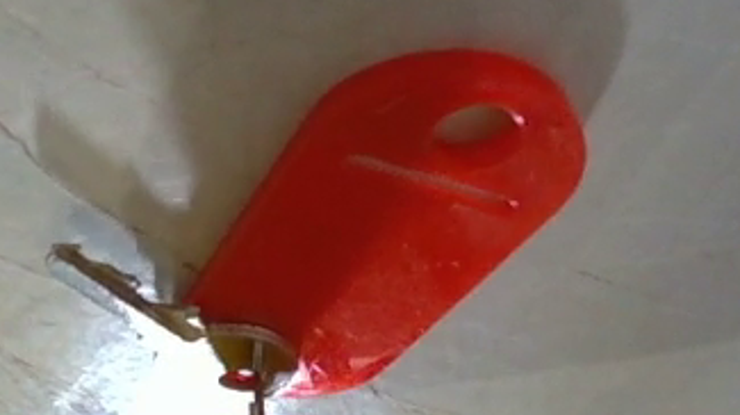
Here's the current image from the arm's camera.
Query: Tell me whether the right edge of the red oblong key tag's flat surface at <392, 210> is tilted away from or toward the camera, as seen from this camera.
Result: away from the camera
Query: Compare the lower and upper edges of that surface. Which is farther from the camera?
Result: the lower edge
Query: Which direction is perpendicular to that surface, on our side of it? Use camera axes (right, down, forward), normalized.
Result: [0.08, 0.77, -0.64]
